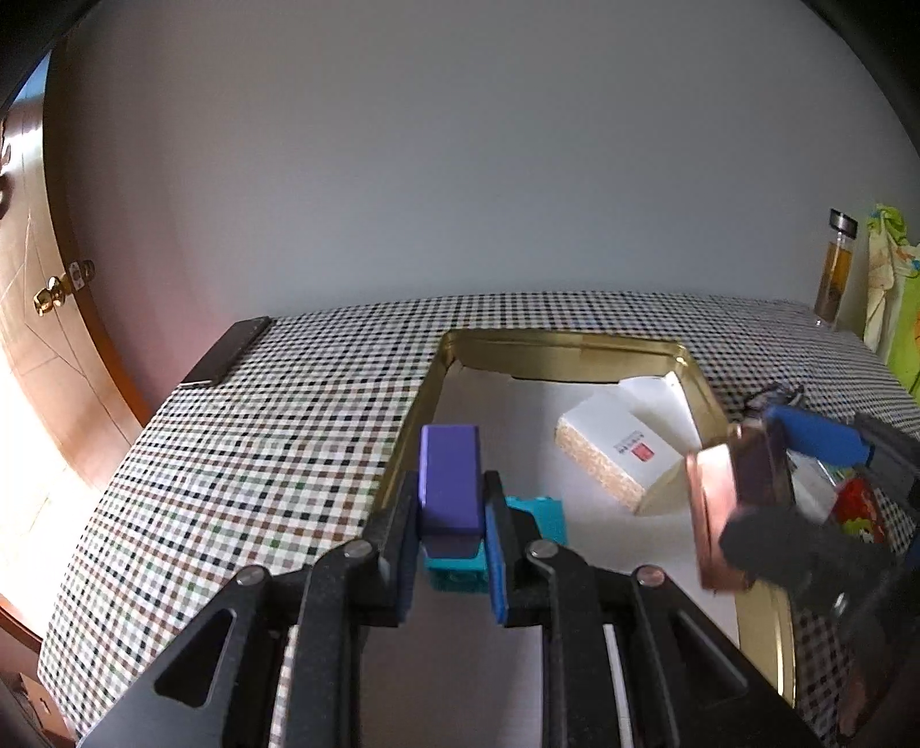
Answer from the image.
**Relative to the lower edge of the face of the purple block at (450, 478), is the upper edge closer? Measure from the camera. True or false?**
False.

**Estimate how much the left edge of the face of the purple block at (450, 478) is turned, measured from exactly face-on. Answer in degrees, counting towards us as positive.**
-4

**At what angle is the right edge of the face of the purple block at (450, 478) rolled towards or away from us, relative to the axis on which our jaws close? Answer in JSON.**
{"direction": "towards", "degrees": 5}

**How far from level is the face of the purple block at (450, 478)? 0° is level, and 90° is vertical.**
17°.

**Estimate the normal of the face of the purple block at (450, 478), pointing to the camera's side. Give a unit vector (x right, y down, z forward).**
[-0.04, -0.62, -0.78]

